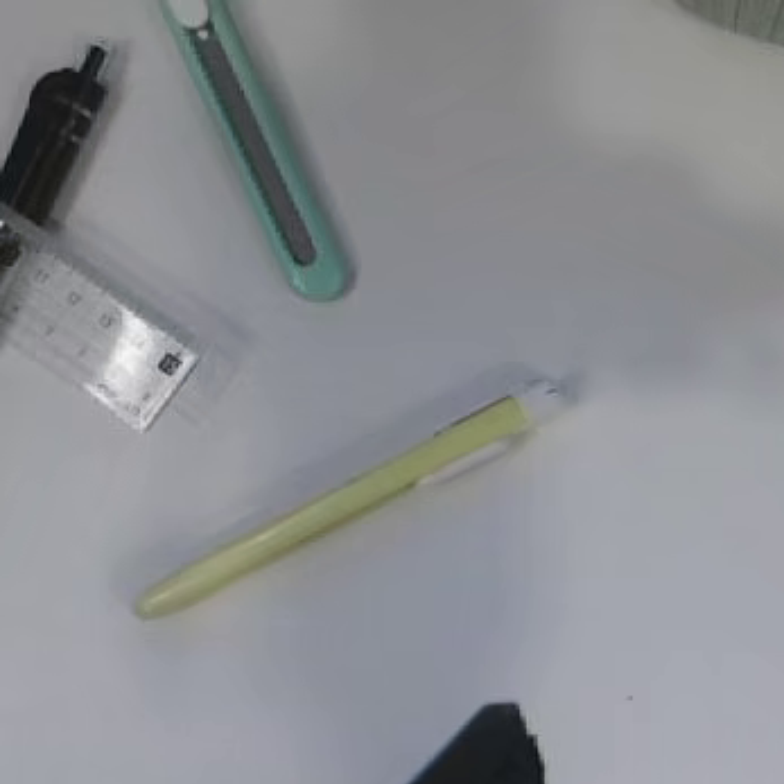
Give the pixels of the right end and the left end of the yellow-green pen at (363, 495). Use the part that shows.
(563, 391) and (136, 613)
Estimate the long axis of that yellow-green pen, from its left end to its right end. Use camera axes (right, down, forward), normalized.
(0.87, -0.48, -0.14)
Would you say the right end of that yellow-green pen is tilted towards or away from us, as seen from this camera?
towards us
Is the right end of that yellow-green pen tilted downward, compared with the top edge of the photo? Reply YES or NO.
NO
